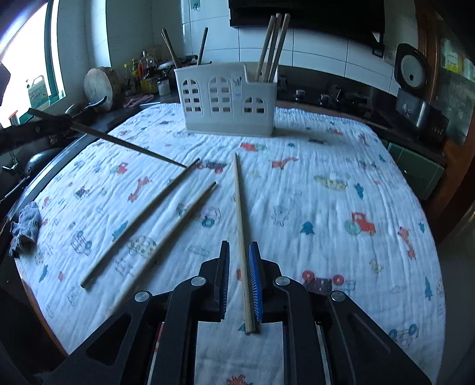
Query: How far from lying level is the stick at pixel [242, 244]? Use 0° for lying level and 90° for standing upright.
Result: 2 degrees
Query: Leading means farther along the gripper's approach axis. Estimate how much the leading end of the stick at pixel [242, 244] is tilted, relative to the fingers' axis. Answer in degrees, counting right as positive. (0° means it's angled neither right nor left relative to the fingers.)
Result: -4
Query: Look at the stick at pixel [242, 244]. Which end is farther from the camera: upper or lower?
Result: The upper end
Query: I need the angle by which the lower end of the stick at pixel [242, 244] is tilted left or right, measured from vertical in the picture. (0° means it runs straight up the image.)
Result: 5 degrees right
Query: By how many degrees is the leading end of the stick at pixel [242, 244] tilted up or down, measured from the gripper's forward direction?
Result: 32 degrees up
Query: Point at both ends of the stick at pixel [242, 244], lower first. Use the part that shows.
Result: [249, 334] and [234, 153]
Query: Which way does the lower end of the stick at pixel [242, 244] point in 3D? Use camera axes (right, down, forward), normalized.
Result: [0.06, 0.69, -0.72]
